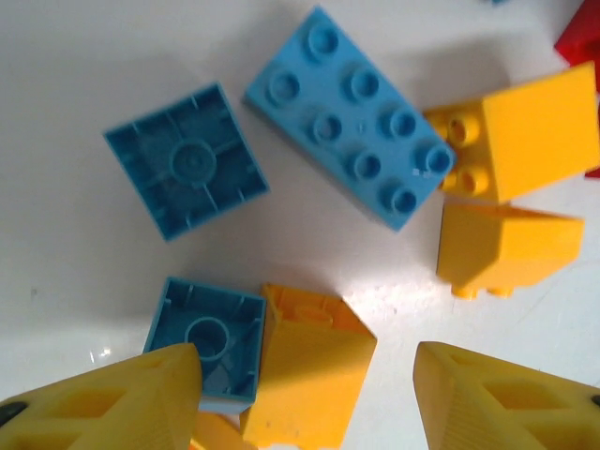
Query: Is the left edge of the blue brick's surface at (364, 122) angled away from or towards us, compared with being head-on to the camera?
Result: towards
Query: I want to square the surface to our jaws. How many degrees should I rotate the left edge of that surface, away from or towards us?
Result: turn it 13° away from us
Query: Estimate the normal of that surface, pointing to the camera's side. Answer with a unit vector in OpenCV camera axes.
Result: [0.20, 0.20, -0.96]
